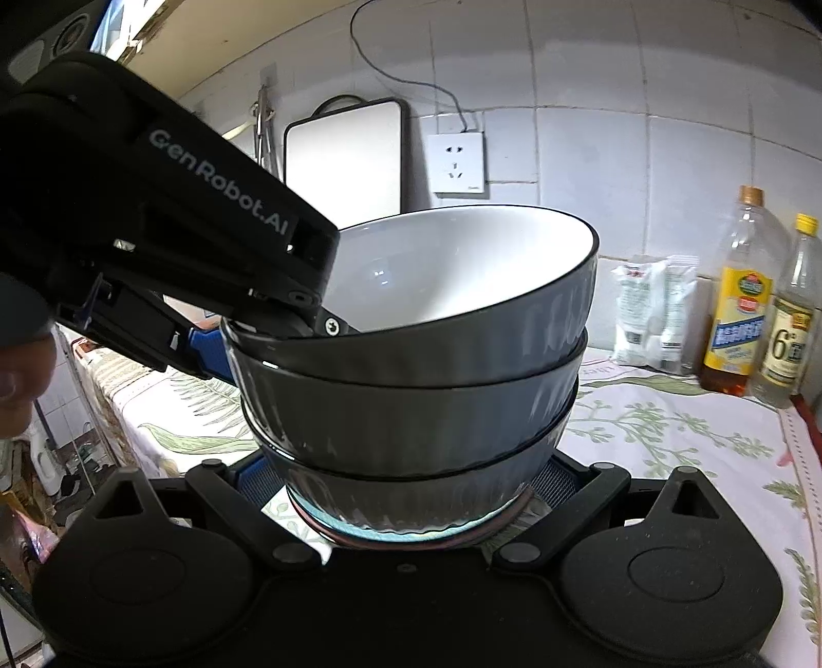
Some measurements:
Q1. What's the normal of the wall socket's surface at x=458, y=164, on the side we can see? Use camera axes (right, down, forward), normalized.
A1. (-0.52, 0.37, -0.77)

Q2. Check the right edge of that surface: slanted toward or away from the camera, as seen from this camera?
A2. Toward

